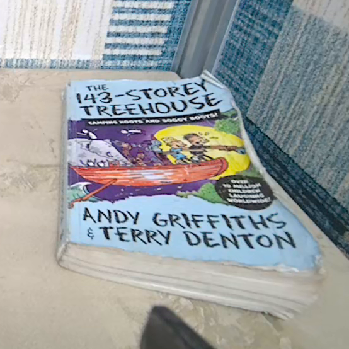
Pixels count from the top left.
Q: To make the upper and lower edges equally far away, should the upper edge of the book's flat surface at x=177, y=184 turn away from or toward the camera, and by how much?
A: Turn it 52° toward the camera.
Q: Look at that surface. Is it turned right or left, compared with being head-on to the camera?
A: Right.
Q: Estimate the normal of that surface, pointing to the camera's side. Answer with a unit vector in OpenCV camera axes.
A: (0.17, -0.79, -0.60)
